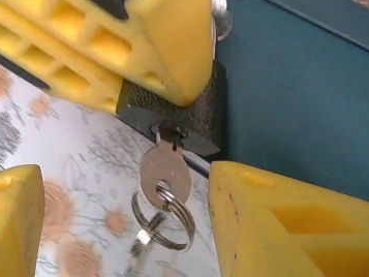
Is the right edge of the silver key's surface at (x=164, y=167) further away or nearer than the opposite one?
further away
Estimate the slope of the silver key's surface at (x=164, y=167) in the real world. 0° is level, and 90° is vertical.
6°
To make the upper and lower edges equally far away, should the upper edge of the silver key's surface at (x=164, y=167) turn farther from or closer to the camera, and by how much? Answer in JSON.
{"turn": "closer", "degrees": 16}
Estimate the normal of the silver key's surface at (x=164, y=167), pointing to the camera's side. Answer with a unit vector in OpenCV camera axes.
(0.47, -0.32, -0.82)
